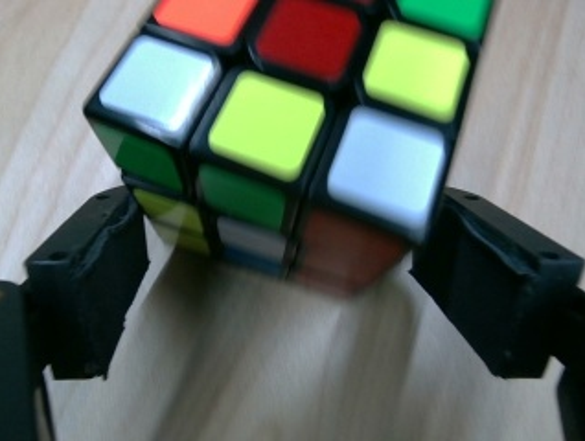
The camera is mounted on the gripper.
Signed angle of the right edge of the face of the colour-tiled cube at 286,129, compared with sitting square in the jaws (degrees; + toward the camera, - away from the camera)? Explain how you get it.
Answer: Normal (right, down, forward): [0.10, -0.25, -0.96]
Line between the fingertips: [1.00, 0.00, 0.10]
Result: -1
